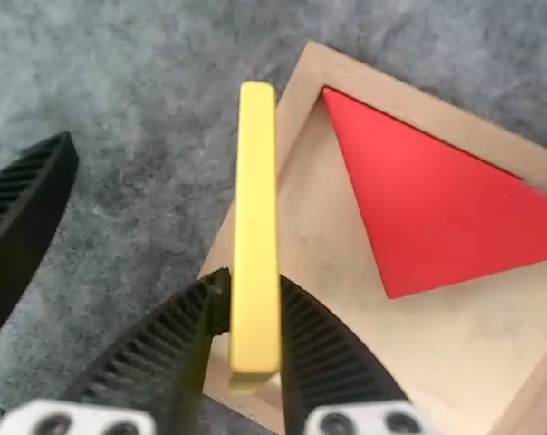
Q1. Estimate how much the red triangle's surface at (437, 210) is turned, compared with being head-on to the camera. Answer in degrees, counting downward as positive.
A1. 6

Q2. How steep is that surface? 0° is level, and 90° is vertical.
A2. 7 deg

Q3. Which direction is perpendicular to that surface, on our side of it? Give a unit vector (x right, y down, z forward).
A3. [-0.20, 0.11, -0.97]

